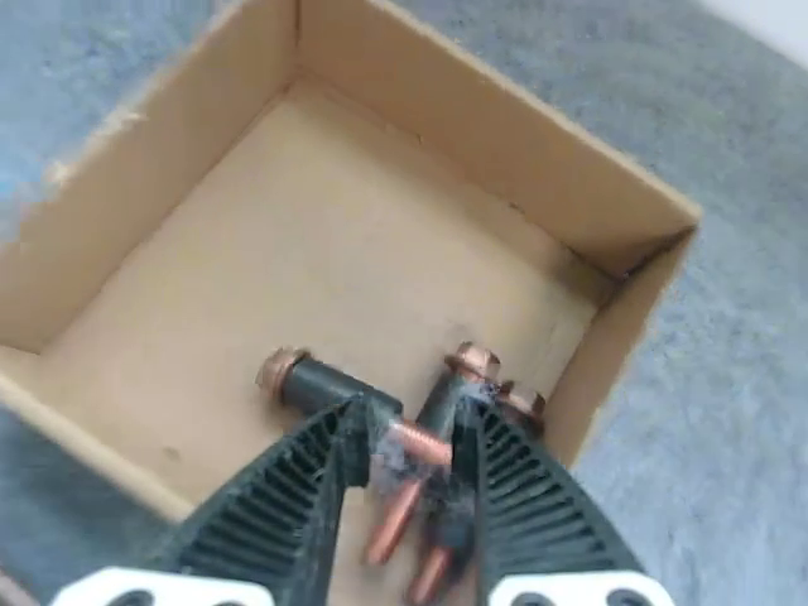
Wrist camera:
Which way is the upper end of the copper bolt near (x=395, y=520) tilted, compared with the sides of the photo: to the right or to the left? to the right
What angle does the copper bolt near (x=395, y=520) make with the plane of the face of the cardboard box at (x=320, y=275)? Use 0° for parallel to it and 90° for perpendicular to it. 14 deg
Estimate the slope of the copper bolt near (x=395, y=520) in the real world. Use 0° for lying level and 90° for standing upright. 15 deg
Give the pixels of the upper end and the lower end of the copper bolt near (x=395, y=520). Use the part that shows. (x=417, y=476) and (x=372, y=566)
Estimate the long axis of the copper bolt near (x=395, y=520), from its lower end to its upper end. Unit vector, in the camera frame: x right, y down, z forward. x=0.46, y=-0.88, z=0.06
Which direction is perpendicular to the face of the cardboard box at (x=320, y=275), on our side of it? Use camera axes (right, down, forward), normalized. x=0.11, y=-0.28, z=-0.95
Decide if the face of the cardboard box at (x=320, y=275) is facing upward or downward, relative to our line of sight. upward
